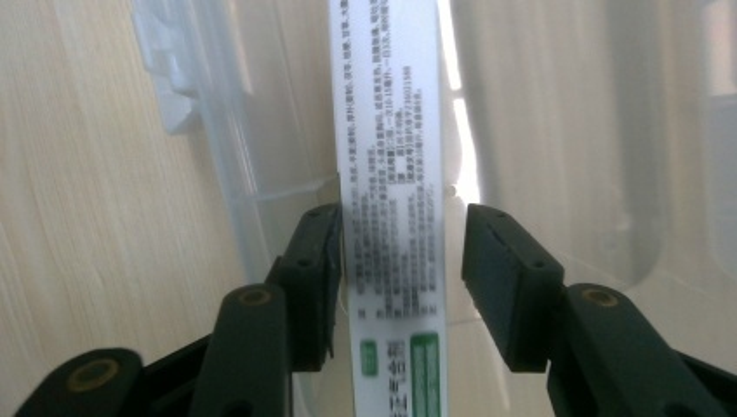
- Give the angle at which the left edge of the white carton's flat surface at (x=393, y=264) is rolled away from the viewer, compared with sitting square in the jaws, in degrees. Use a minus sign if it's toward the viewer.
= 2
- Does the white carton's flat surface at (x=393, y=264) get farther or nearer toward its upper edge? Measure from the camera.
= nearer
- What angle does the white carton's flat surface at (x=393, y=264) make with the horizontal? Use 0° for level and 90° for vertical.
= 5 degrees
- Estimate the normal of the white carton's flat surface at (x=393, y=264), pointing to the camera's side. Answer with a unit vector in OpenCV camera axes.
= x=-0.03, y=0.10, z=-0.99
